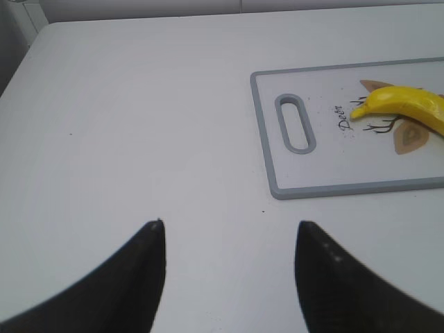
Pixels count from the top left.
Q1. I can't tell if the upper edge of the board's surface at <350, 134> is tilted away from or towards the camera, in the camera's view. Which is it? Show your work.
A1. Normal (right, down, forward): [-0.05, -0.61, -0.79]
Result: away

